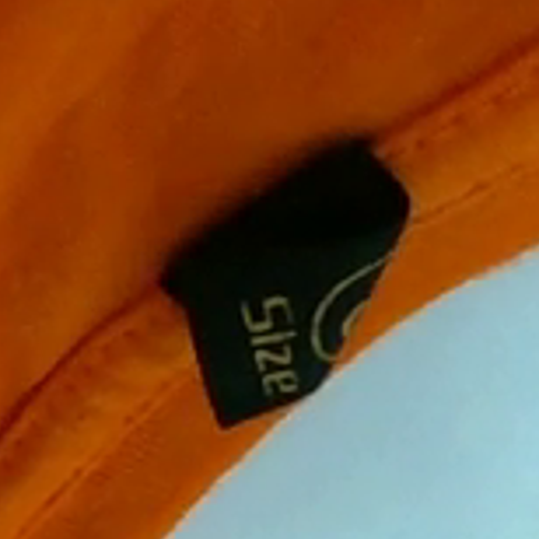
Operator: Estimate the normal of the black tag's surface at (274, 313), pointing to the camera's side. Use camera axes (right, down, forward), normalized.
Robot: x=0.30, y=0.46, z=-0.84
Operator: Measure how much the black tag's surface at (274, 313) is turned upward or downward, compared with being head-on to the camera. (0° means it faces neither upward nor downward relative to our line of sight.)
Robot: 30° down.
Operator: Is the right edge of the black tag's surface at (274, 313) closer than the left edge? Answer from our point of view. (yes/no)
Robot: No.
